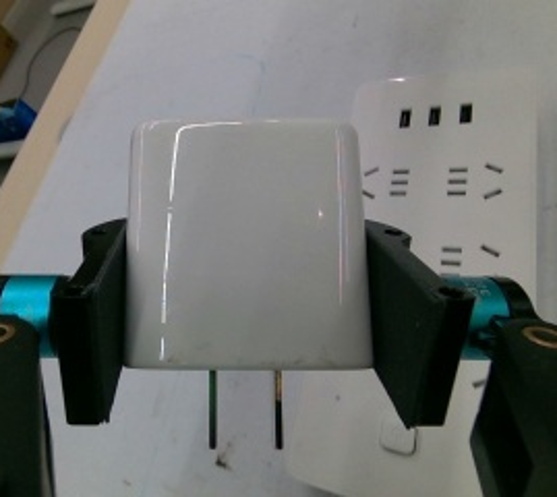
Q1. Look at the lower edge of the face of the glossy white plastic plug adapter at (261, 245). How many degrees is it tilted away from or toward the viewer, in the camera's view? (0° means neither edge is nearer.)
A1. 8° toward

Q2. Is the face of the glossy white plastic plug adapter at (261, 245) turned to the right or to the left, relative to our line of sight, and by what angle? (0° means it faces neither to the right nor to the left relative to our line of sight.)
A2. 14° right

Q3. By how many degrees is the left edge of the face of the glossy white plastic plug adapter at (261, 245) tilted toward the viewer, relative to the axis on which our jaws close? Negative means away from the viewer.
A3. 6

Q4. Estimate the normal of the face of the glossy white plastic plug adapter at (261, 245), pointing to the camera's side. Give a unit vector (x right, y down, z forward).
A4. (0.27, -0.12, -0.95)

